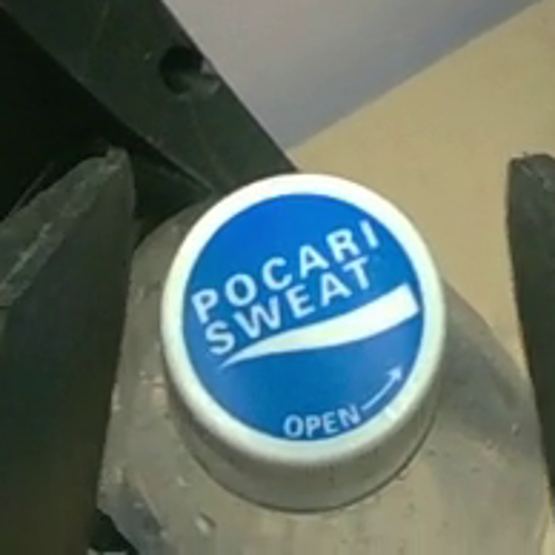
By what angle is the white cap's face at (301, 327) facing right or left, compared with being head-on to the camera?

Left by 4 degrees

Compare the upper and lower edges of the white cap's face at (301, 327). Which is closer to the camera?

Lower

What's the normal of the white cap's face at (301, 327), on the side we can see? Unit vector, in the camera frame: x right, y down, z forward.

x=-0.08, y=-0.30, z=-0.95

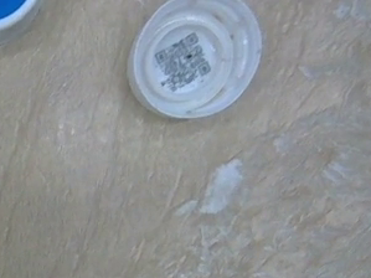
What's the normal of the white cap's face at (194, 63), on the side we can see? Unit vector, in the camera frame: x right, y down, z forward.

x=0.29, y=-0.03, z=-0.96

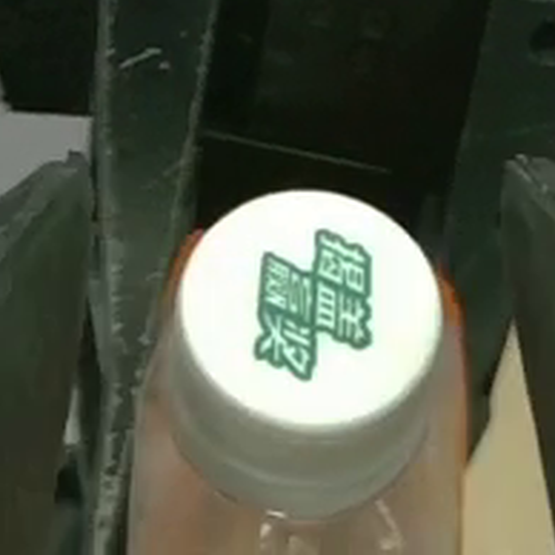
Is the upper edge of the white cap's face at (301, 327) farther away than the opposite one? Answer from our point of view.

Yes

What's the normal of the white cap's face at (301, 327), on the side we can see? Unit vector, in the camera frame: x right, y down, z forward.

x=0.03, y=-0.57, z=-0.82

